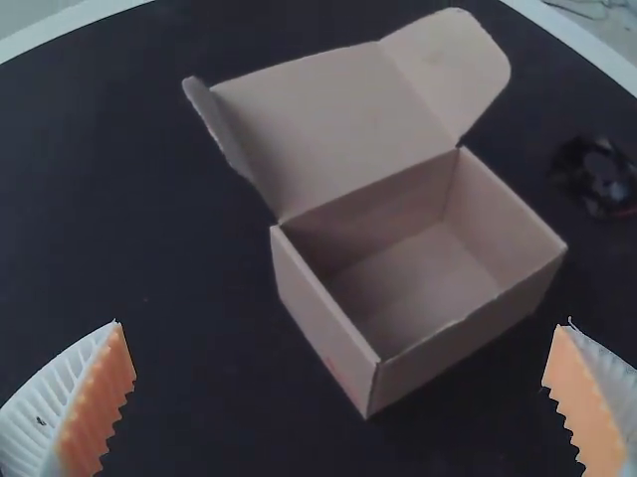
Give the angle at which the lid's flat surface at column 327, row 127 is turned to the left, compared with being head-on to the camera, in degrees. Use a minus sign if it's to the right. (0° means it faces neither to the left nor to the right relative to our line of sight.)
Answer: -13
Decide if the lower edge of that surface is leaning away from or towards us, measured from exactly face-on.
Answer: towards us
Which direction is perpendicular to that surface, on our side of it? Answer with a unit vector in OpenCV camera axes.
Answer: x=0.17, y=-0.38, z=-0.91
